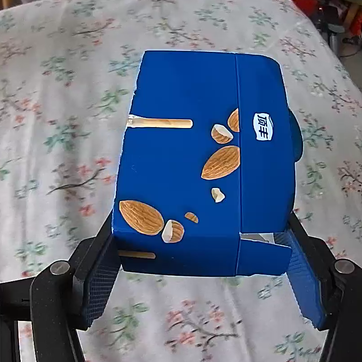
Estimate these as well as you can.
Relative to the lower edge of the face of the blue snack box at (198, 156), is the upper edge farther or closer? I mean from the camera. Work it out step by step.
Normal (right, down, forward): [-0.05, -0.31, -0.95]
Result: farther

